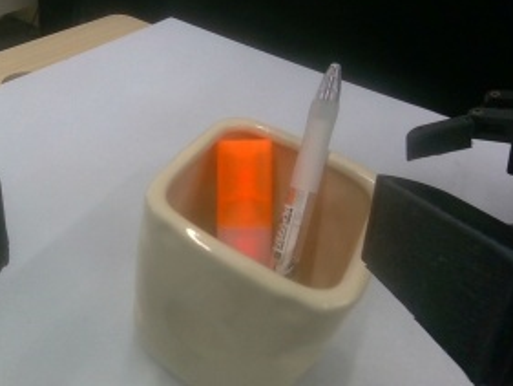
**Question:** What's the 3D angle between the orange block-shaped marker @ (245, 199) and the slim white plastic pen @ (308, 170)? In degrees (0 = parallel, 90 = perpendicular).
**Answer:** 17°

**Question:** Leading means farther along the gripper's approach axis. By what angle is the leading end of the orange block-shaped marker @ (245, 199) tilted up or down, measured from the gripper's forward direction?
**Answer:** up by 74°

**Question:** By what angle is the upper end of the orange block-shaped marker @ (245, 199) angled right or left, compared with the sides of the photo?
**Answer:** left by 3°

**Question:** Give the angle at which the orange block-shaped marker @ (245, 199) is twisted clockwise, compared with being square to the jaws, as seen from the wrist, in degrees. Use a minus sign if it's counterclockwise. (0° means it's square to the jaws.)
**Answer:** -4

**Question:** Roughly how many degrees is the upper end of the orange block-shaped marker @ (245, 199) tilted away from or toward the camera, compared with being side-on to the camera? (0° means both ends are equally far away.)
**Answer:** toward by 8°

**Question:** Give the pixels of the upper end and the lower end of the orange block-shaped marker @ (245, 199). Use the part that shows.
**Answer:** (242, 136) and (248, 264)

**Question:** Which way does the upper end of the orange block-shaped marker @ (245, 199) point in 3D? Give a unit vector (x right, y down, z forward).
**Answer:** (-0.04, -0.99, -0.11)

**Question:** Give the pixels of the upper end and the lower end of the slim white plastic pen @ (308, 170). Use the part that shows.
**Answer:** (337, 63) and (279, 273)

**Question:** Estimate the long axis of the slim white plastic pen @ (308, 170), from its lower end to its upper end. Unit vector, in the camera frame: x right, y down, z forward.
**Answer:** (0.25, -0.96, -0.12)

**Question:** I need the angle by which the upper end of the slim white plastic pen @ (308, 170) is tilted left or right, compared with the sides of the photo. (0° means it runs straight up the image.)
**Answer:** right by 16°

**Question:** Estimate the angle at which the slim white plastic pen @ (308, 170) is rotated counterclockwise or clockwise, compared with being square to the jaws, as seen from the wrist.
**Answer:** clockwise by 13°

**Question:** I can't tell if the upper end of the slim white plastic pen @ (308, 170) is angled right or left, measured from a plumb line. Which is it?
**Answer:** left

